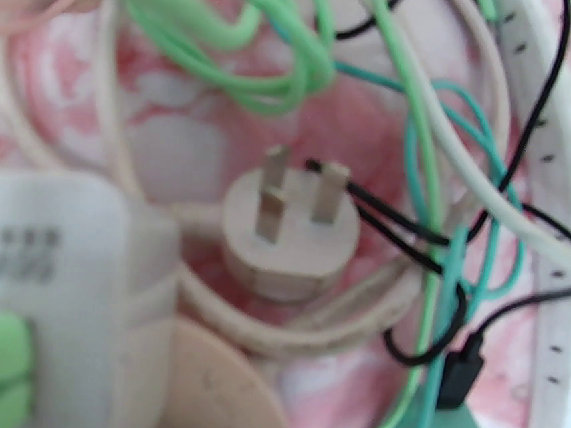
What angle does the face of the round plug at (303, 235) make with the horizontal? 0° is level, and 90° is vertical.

27°

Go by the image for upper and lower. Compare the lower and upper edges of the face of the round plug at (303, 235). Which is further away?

The upper edge

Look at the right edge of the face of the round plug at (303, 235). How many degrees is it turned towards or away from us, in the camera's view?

12° away from us

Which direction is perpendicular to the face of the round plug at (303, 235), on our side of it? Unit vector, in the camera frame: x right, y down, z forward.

[0.16, -0.47, -0.87]

